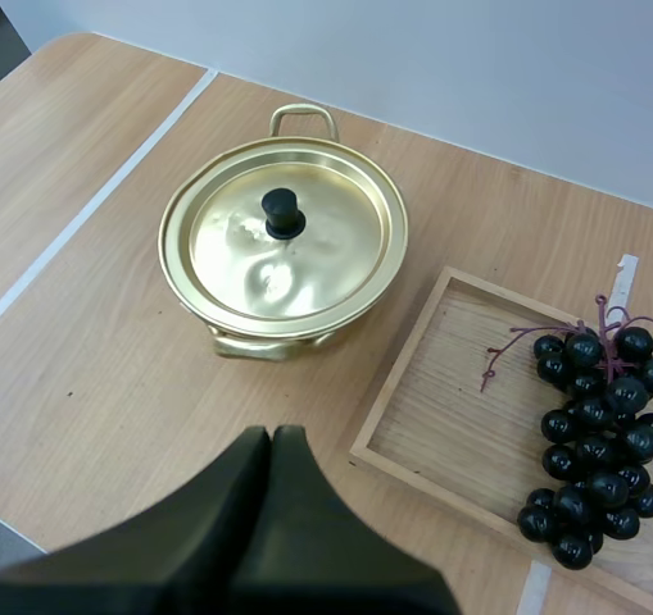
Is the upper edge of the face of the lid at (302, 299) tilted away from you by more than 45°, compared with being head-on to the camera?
no
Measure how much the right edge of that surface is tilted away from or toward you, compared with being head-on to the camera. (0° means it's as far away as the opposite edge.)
toward me by 6°
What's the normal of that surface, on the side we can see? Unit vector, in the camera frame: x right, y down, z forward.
[-0.05, -0.49, -0.87]
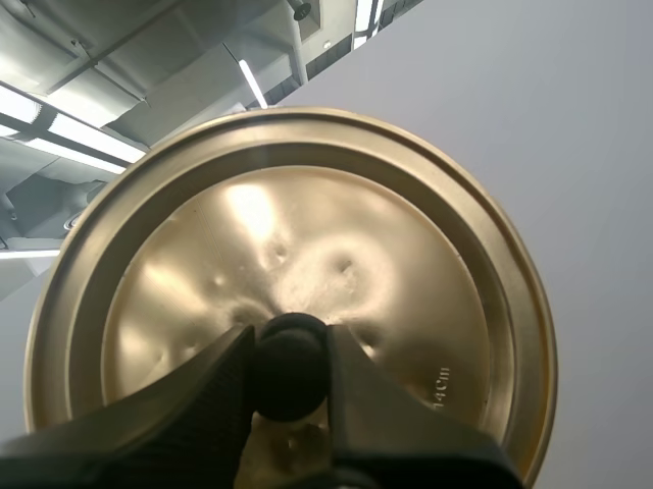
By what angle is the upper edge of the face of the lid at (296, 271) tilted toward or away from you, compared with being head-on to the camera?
away from me by 3°
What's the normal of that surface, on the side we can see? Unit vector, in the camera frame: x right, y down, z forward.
[-0.02, -0.12, -0.99]
